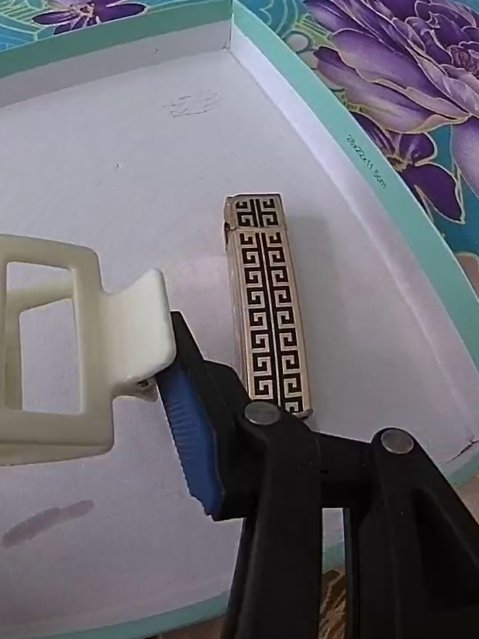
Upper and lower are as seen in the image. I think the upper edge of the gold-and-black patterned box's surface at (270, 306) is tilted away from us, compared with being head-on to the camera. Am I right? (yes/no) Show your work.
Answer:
Normal (right, down, forward): [0.16, -0.37, -0.91]
Result: Yes
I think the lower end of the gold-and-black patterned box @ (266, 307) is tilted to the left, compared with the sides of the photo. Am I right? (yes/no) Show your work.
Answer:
Ends: lower (279, 421); upper (245, 194)
Result: No
